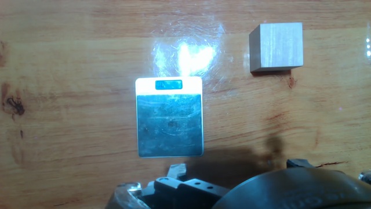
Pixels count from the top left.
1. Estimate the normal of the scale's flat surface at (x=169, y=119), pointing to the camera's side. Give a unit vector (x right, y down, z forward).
(0.02, 0.01, -1.00)
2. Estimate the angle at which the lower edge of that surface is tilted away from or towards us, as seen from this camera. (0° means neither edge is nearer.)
4° away from us
